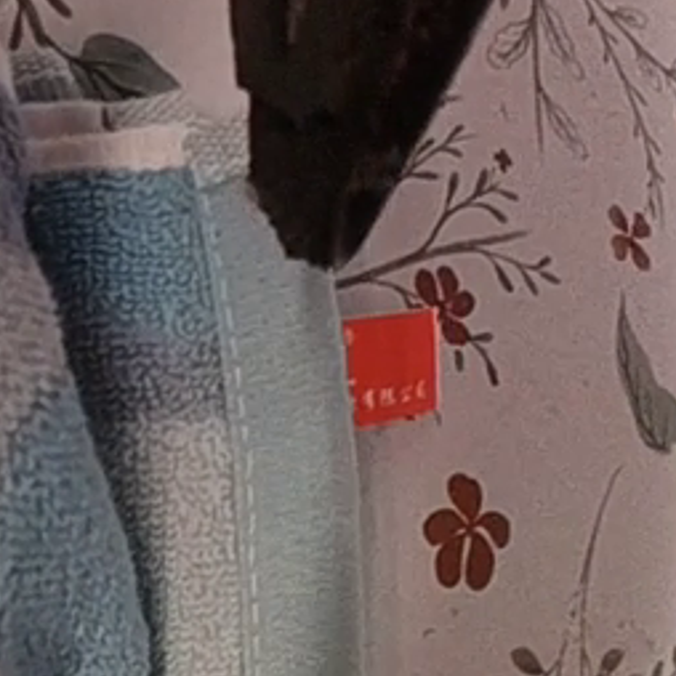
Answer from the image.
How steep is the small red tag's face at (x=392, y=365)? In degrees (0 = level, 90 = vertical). 6°
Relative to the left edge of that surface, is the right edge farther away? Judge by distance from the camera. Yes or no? Yes
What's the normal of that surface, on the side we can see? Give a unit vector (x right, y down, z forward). [0.49, -0.15, -0.86]
